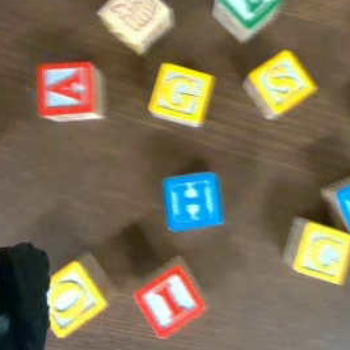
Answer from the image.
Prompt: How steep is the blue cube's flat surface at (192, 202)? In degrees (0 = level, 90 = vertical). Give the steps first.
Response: Normal (right, down, forward): (-0.04, 0.02, -1.00)
Up: (-0.05, -0.01, -1.00)
Result: 2 degrees

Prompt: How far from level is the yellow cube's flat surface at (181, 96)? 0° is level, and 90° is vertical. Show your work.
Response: Normal (right, down, forward): (-0.04, -0.01, -1.00)
Up: (-0.05, -0.01, -1.00)
Result: 1 degree

